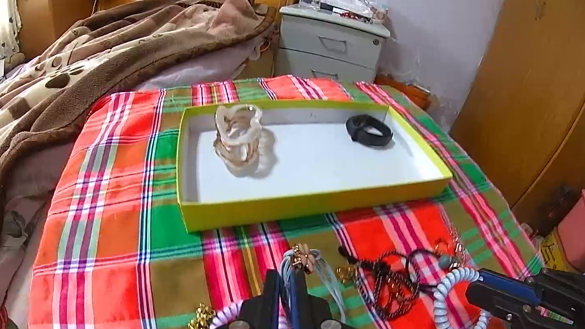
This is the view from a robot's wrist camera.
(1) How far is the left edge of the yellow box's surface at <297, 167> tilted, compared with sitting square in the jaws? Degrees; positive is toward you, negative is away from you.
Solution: 6
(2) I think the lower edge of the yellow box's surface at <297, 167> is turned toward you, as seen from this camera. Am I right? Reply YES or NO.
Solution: YES
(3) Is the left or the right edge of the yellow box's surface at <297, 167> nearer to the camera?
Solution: Left.
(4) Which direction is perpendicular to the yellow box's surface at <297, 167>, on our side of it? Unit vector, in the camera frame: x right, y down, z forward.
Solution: [0.15, -0.75, -0.65]
